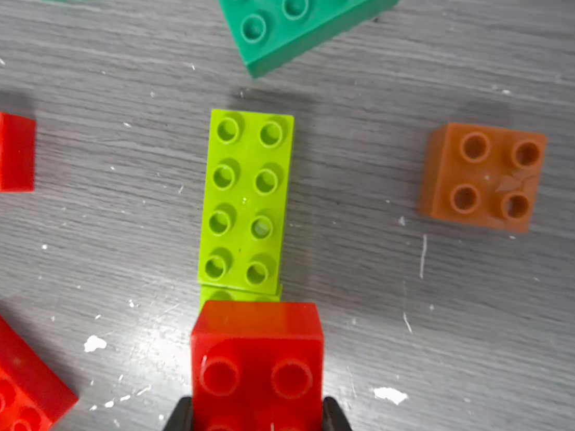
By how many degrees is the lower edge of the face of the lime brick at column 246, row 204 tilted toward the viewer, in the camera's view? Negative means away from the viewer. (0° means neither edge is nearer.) -1
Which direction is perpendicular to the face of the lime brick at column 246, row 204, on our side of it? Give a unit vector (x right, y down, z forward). x=-0.06, y=0.04, z=-1.00
